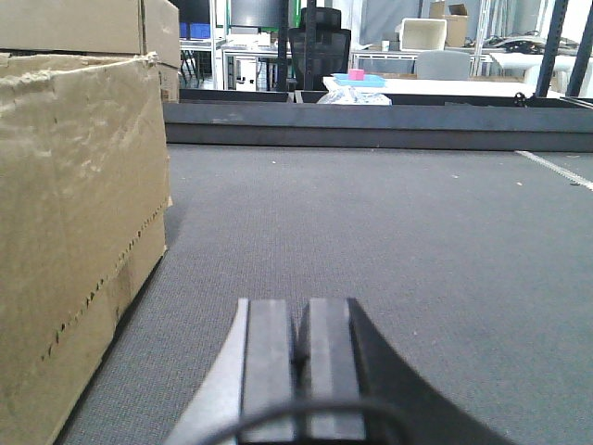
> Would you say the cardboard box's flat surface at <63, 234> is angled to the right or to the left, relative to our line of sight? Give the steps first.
Normal (right, down, forward): x=1.00, y=0.06, z=0.02
Result: To the right
